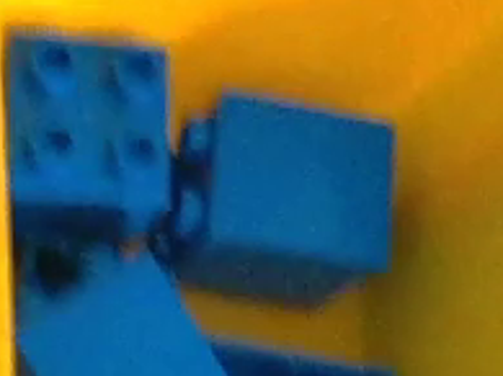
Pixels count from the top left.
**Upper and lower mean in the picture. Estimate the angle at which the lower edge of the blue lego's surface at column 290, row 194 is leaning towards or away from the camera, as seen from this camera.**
towards by 24°

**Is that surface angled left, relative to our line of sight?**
no

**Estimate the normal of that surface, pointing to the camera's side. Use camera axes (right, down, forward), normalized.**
(0.38, -0.38, -0.84)

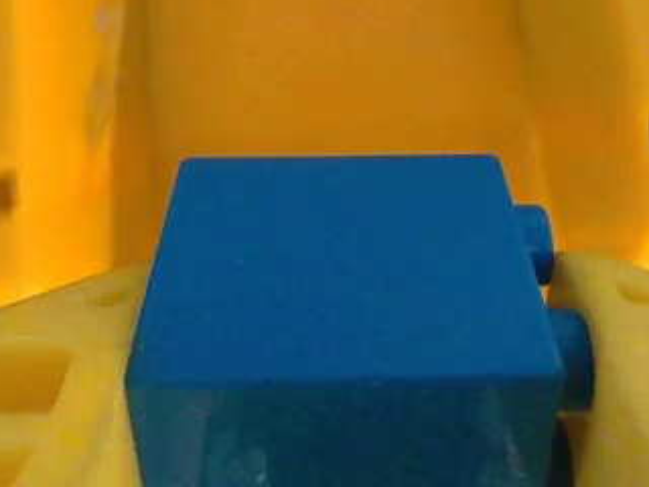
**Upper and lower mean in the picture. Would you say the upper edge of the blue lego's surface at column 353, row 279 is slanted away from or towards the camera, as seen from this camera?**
away

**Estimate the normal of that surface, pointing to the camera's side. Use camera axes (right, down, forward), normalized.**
(0.00, -0.77, -0.63)

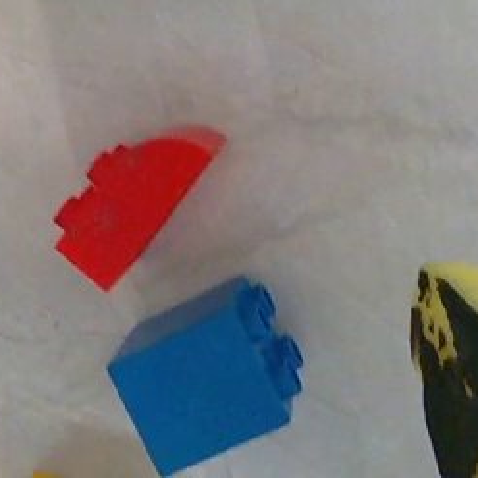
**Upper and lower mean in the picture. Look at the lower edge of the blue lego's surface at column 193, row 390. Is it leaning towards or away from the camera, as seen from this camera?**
away

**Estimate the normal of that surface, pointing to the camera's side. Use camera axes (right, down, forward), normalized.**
(-0.10, 0.23, -0.97)

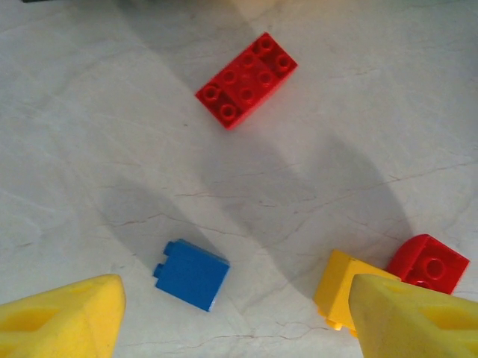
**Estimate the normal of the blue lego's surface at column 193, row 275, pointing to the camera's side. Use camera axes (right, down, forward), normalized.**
(0.03, -0.06, -1.00)

